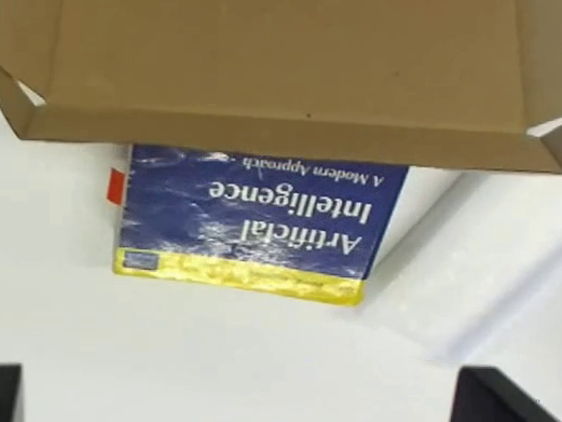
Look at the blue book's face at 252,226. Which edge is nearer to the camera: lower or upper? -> the upper edge
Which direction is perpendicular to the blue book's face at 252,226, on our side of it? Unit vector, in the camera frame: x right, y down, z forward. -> x=0.10, y=0.58, z=-0.81
